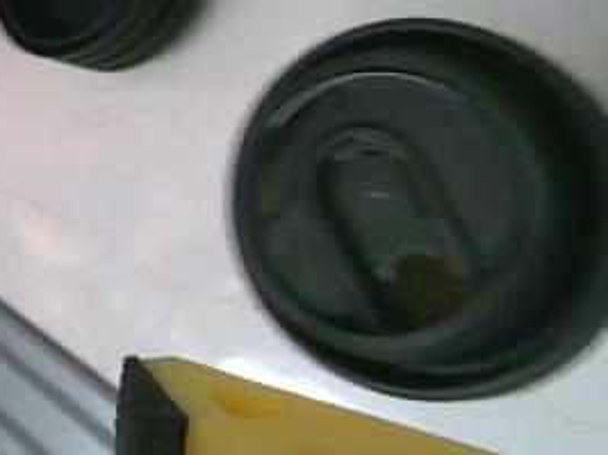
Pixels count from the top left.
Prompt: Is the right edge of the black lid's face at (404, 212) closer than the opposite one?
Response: yes

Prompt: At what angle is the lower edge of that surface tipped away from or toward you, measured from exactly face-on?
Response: toward by 1 deg

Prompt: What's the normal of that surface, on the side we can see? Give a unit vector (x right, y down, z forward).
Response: x=-0.44, y=0.00, z=-0.90

